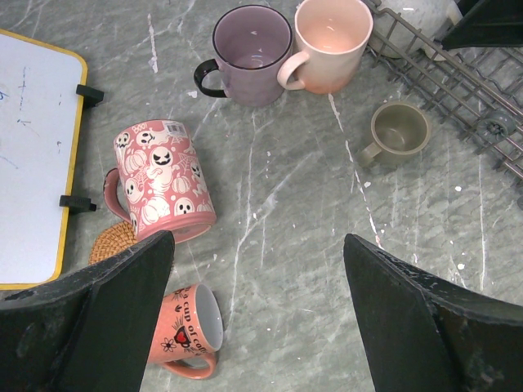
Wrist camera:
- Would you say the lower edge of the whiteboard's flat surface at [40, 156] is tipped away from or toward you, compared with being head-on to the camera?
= Toward
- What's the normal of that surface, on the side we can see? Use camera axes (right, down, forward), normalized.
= x=0.55, y=-0.24, z=-0.80
